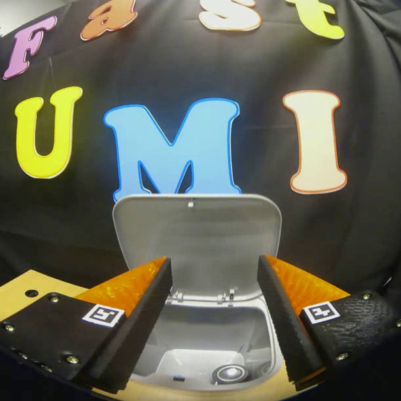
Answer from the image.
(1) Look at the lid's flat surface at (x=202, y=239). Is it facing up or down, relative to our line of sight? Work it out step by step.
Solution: Normal (right, down, forward): [-0.08, 0.41, -0.91]
Result: down
